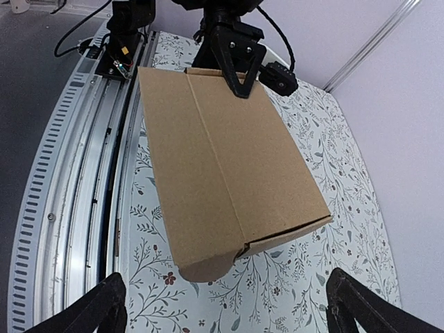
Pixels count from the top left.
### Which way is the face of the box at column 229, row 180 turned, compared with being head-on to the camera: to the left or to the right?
To the right

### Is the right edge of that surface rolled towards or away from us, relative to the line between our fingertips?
Away from us

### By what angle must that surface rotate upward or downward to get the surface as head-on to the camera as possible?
Turn it 29° downward

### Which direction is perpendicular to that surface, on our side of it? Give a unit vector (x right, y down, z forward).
(0.34, -0.50, -0.80)

